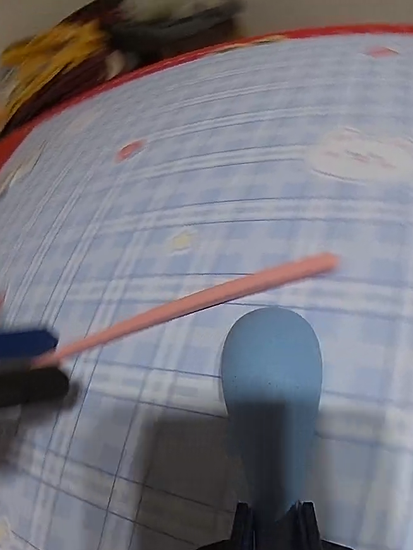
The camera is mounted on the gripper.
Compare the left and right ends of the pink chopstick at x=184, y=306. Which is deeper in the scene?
the left end
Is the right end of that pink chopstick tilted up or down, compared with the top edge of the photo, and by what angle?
19° up
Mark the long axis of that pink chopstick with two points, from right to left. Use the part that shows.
x=338, y=260 and x=35, y=366
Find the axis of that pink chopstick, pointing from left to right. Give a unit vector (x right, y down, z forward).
x=0.90, y=-0.31, z=-0.29
